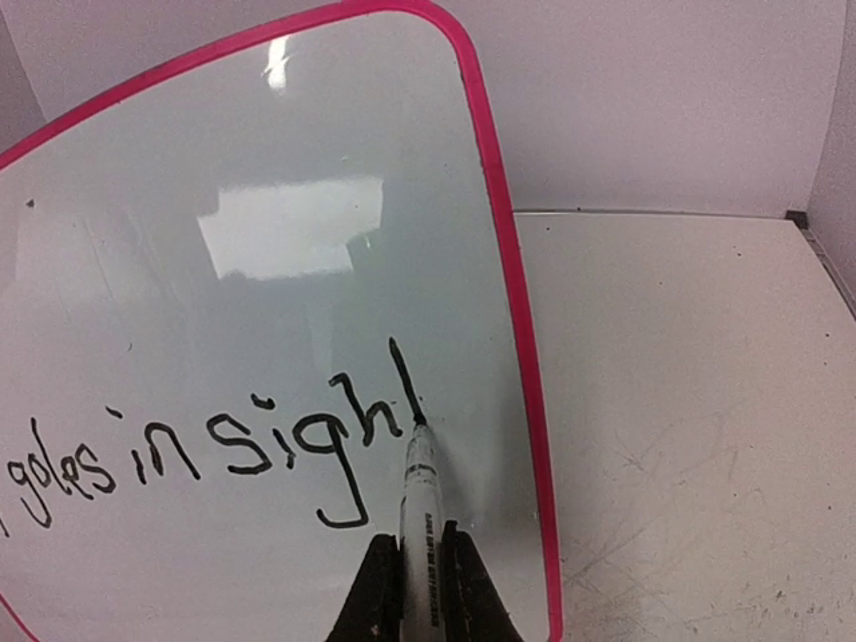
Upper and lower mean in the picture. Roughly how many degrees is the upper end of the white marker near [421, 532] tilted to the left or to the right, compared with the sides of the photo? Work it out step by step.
Ends: upper [421, 423]; lower [421, 641]
Result: 0°.
